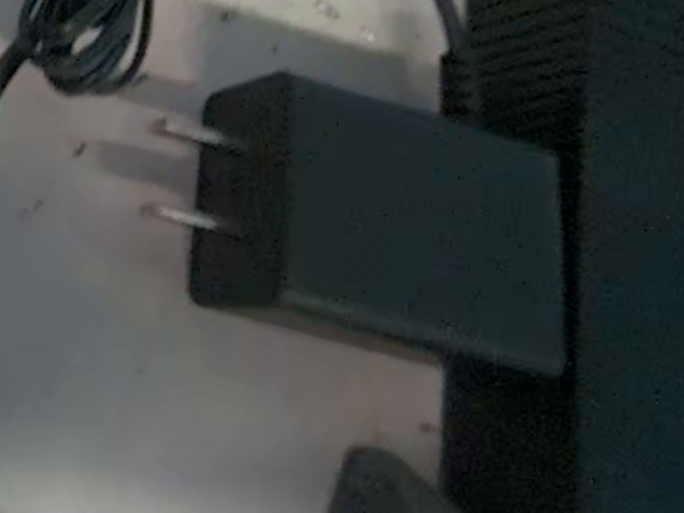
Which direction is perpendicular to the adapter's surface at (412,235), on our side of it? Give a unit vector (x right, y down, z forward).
x=0.59, y=-0.06, z=-0.80
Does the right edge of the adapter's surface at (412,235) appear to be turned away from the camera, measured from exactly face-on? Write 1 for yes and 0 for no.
1
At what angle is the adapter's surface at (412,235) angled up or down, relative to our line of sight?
6 degrees up
